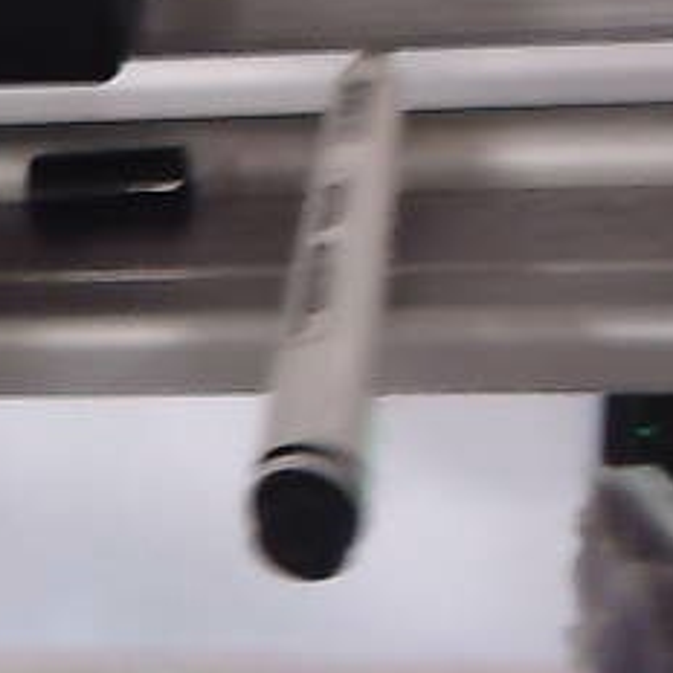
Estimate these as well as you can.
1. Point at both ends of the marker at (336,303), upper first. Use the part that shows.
(373,55) and (295,577)
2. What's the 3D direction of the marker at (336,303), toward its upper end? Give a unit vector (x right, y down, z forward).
[0.10, -0.63, 0.77]
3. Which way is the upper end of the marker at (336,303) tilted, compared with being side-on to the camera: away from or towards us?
Away.
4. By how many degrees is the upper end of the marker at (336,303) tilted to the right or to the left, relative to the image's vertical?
Right by 9 deg.
